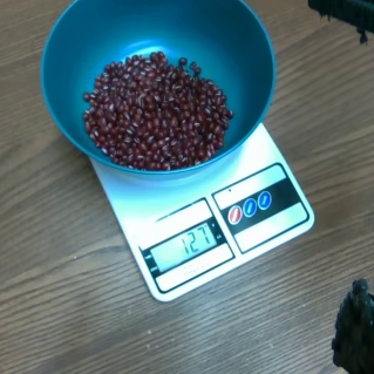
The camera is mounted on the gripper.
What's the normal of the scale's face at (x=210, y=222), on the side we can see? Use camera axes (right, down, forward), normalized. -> [0.09, -0.19, -0.98]
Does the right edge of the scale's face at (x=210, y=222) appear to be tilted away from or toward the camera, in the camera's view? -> away
